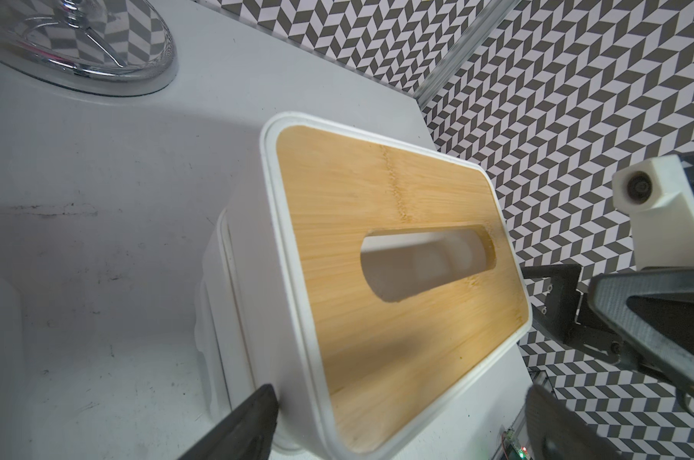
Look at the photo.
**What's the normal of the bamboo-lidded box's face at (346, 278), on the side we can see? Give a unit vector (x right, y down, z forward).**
[0.52, -0.37, -0.77]

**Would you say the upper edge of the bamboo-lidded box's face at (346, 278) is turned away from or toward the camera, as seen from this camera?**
away

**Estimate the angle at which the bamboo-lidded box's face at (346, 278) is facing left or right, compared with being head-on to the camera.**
32 deg right

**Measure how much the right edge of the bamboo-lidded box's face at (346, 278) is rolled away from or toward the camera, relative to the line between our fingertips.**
38 deg away

